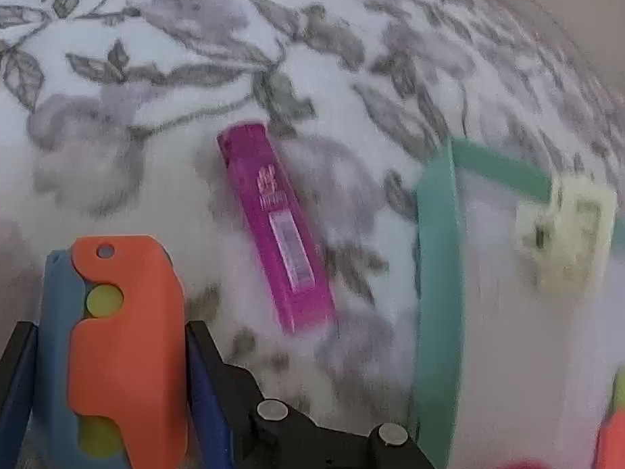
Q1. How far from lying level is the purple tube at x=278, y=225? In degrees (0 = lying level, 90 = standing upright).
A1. 0°.

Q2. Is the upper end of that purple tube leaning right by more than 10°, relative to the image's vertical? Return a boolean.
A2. False

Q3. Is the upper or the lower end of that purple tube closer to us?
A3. The lower end.

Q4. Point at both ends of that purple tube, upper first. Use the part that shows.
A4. x=235, y=125 and x=314, y=328

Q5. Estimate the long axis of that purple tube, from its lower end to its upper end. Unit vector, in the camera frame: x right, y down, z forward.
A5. (-0.37, -0.87, 0.31)

